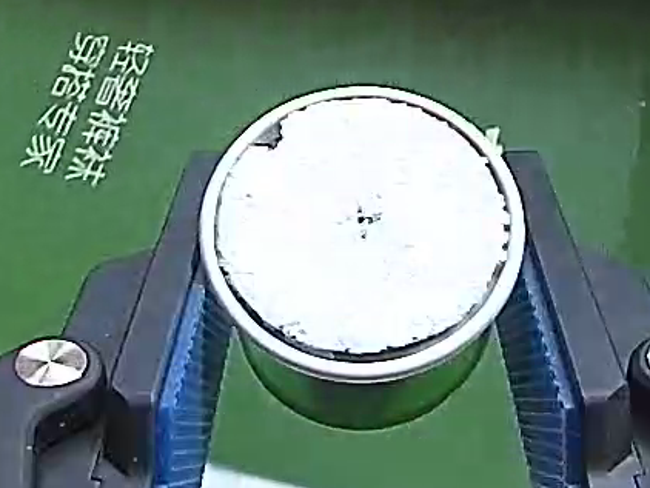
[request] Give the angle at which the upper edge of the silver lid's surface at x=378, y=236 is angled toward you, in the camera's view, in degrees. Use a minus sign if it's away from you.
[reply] -22
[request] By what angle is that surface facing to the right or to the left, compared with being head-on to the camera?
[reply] 0°.
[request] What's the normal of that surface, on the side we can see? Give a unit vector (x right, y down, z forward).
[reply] x=-0.05, y=-0.37, z=-0.93
